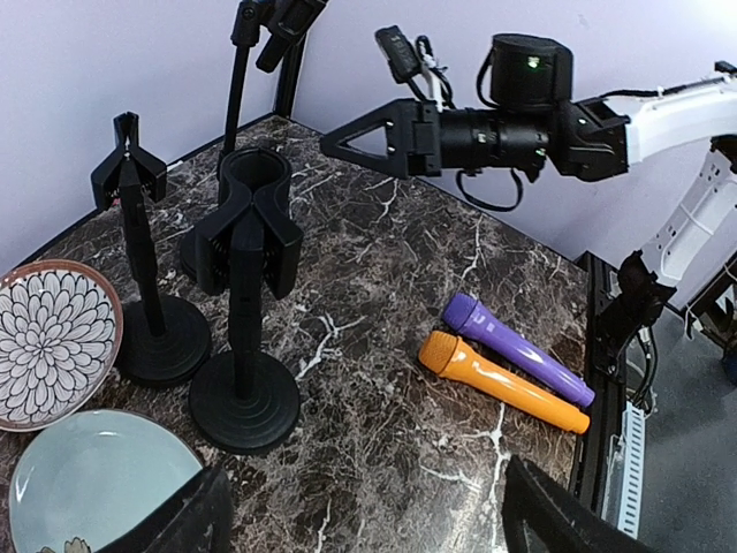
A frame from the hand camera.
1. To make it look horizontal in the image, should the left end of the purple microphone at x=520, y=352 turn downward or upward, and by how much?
Turn it 35° down.
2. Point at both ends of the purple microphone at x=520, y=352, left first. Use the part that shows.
x=449, y=303 and x=591, y=402
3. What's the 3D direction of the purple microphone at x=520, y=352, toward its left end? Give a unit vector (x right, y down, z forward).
(-0.83, -0.55, 0.11)
